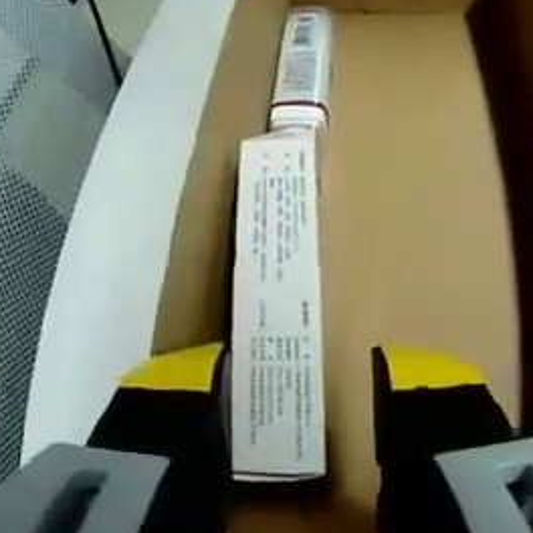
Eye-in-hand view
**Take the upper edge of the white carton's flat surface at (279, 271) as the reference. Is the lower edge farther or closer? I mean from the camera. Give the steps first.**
Normal (right, down, forward): (-0.12, -0.33, -0.94)
Result: Closer.

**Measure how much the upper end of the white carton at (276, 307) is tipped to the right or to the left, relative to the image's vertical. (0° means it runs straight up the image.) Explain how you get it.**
Ends: upper (279, 131); lower (277, 480)
Result: 0°.

